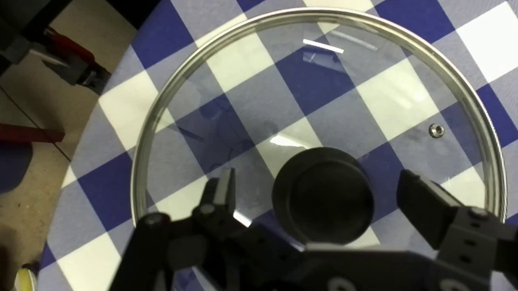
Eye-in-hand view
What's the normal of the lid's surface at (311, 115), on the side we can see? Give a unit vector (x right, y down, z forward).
[-0.04, 0.03, -1.00]
